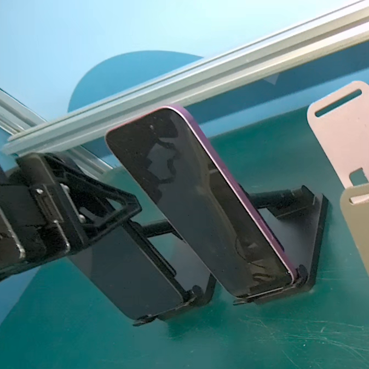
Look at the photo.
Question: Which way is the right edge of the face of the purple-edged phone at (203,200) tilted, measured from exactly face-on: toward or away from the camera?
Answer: toward the camera

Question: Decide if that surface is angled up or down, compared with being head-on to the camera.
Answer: down

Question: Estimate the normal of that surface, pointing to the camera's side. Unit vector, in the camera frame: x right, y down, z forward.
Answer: (-0.57, 0.41, -0.71)

